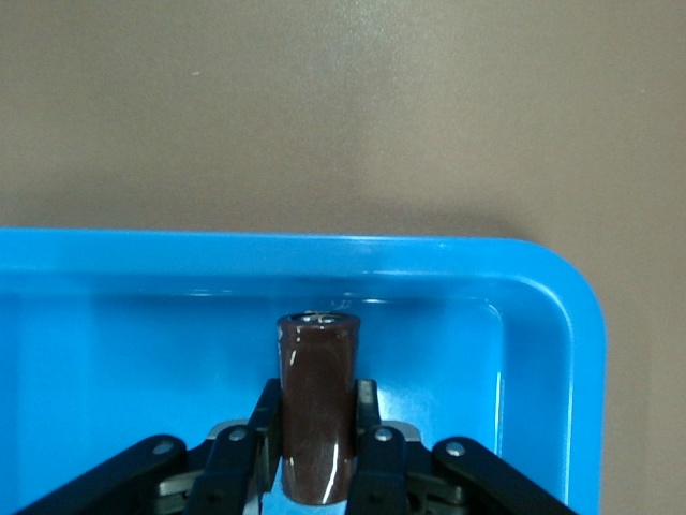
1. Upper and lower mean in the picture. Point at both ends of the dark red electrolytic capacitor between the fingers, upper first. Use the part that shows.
column 317, row 312 and column 320, row 504
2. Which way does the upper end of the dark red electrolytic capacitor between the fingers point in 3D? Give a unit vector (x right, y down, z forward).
x=-0.01, y=-1.00, z=0.03
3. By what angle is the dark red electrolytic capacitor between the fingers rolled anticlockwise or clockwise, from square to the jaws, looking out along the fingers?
0°
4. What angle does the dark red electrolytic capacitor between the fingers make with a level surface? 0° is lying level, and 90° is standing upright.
2°
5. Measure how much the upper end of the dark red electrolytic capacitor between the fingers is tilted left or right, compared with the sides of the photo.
left by 1°
